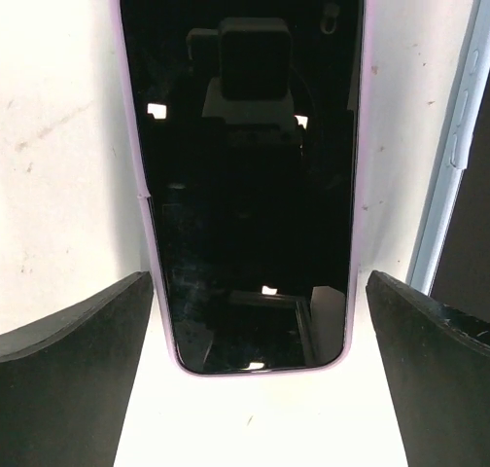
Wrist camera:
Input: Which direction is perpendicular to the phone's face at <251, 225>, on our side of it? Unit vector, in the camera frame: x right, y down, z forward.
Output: [0.04, 0.40, -0.92]
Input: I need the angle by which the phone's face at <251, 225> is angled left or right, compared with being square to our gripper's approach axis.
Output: right by 5°
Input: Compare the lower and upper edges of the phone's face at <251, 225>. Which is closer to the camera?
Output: upper
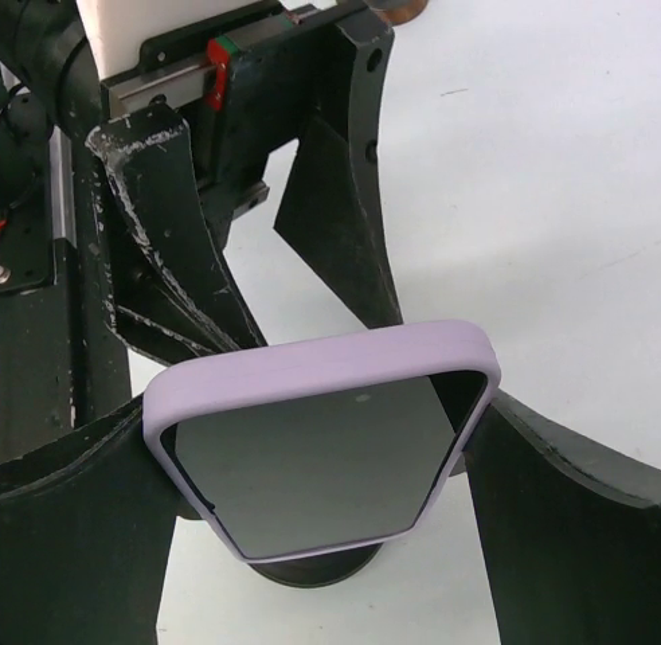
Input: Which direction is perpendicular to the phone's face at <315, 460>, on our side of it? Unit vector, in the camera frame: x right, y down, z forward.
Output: [0.17, 0.79, -0.58]
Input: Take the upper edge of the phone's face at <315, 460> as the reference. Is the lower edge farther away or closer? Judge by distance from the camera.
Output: farther away
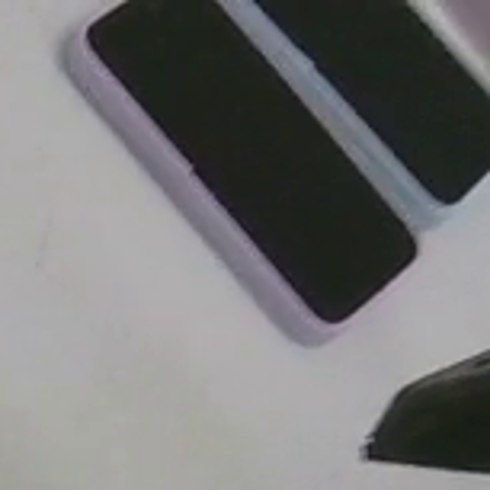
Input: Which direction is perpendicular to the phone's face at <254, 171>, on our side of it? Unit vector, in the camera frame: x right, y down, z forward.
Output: [0.50, -0.53, -0.68]
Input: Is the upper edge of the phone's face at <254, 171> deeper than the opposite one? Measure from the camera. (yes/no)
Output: yes
